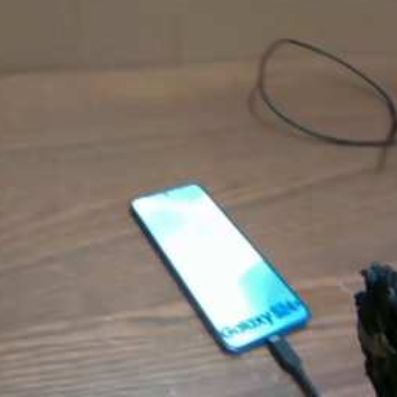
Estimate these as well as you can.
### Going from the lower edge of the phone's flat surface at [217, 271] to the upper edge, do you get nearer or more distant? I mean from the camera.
More distant

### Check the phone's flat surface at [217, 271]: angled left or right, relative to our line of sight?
Right

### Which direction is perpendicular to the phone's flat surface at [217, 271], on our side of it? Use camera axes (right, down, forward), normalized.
x=0.16, y=-0.73, z=-0.67

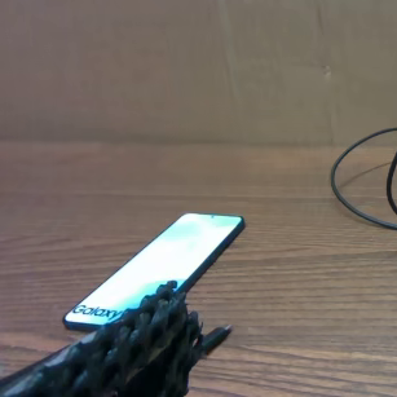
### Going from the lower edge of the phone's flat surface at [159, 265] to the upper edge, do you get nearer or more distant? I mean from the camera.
More distant

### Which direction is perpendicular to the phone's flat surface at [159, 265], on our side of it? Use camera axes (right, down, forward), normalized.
x=-0.25, y=-0.86, z=-0.45

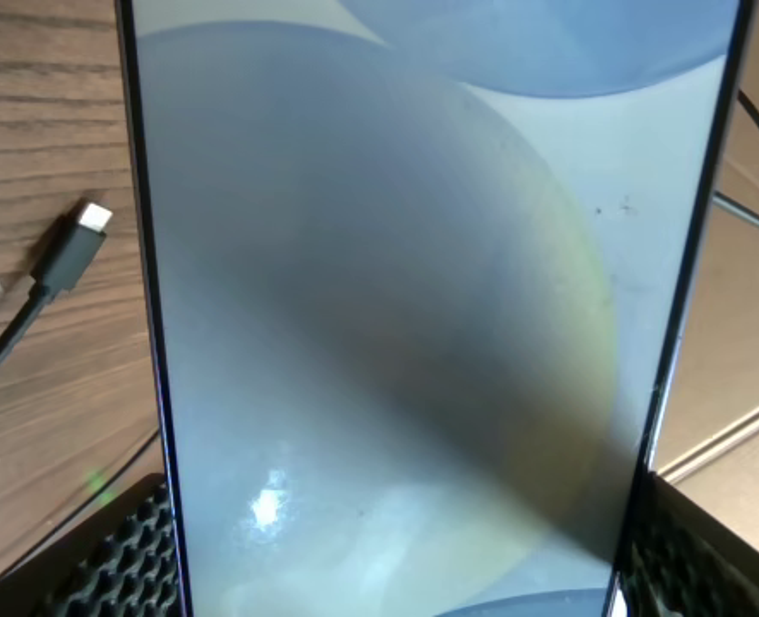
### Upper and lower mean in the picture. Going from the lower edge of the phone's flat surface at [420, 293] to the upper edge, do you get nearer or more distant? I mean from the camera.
Nearer

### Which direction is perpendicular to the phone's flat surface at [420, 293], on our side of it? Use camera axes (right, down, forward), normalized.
x=-0.01, y=0.33, z=-0.94

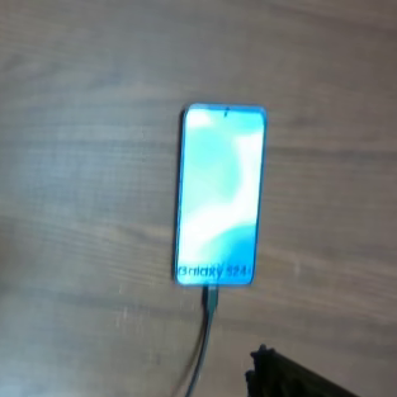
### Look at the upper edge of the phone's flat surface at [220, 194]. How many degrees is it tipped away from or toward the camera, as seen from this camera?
Toward the camera by 3 degrees

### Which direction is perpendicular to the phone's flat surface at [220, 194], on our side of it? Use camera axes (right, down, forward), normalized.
x=0.44, y=0.05, z=-0.90

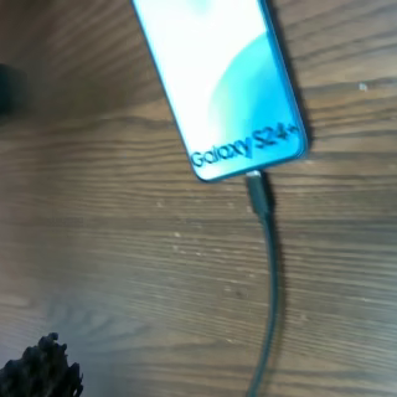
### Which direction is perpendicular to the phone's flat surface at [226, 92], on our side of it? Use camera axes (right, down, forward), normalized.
x=-0.67, y=0.29, z=-0.68

